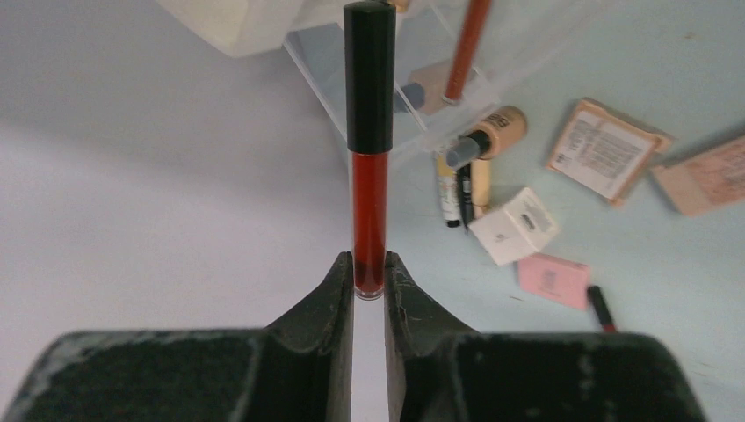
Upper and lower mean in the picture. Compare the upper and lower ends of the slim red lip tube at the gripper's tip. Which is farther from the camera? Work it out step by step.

Ends: upper [369, 1]; lower [371, 299]
Axis, lower to upper (right, down, forward): [0.00, -0.81, -0.59]
Result: the lower end

